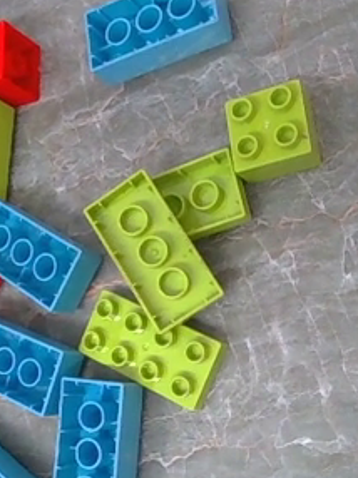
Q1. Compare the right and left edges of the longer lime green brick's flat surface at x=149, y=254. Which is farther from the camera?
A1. The left edge.

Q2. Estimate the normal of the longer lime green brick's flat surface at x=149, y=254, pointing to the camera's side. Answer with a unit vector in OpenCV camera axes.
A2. [-0.28, -0.11, -0.95]

